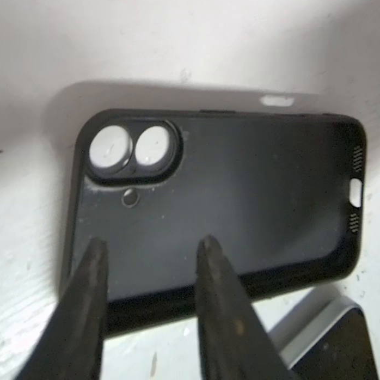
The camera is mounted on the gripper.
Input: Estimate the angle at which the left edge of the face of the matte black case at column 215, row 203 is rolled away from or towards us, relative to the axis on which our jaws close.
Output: 24° towards
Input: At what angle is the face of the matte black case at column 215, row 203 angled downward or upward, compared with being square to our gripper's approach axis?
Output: 25° up
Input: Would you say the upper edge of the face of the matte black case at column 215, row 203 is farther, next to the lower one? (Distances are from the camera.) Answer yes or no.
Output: no
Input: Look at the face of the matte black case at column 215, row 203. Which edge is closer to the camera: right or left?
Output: left
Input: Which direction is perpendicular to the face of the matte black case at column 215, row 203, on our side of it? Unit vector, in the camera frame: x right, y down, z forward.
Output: x=0.50, y=0.32, z=-0.80
